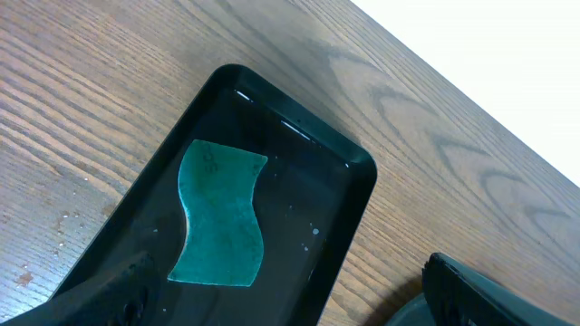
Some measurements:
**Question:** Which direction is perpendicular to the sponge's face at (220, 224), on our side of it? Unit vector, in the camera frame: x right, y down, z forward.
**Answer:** (0.34, -0.15, -0.93)

